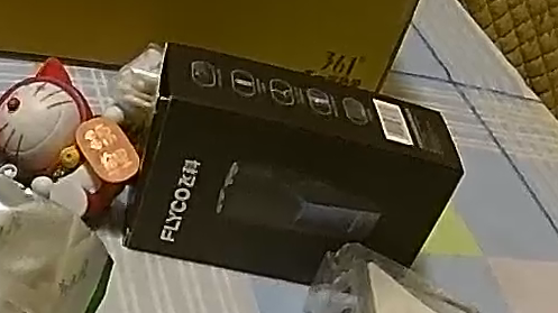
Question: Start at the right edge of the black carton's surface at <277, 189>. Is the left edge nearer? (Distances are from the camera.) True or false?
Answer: True.

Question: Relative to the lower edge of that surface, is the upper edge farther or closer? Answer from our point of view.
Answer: Closer.

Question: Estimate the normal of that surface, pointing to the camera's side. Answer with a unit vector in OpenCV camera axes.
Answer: (0.12, 0.58, -0.81)

